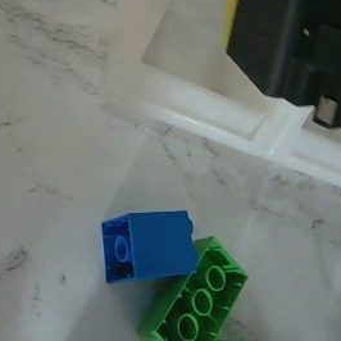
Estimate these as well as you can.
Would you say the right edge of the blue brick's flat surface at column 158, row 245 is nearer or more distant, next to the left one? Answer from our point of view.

more distant

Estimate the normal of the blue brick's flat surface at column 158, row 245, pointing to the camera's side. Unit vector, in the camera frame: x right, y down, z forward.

(0.56, -0.22, -0.80)

